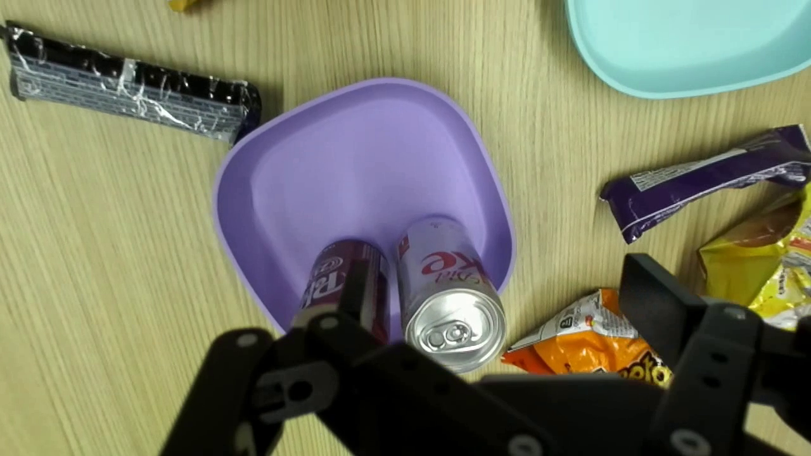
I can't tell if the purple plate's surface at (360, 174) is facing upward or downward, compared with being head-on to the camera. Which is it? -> down
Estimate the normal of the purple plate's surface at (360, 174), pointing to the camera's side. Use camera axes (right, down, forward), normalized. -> (0.01, 0.38, -0.93)
